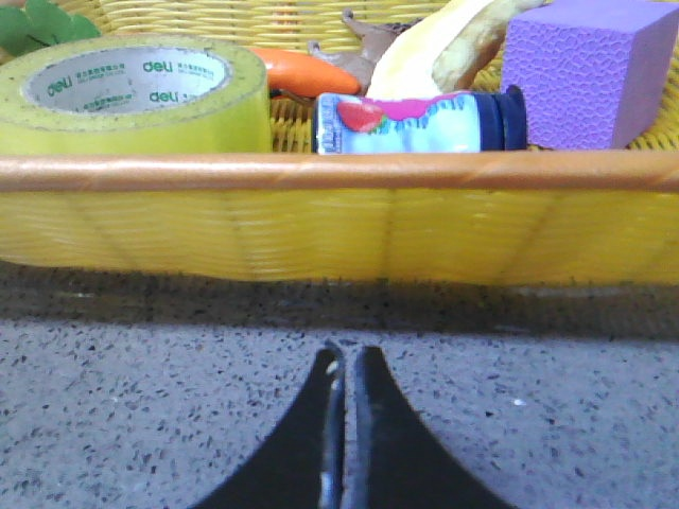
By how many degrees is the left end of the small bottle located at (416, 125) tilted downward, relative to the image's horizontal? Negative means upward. 2
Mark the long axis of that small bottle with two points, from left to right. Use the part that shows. (312, 128) and (528, 120)
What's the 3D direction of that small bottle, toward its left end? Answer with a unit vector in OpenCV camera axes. x=-1.00, y=0.03, z=0.01
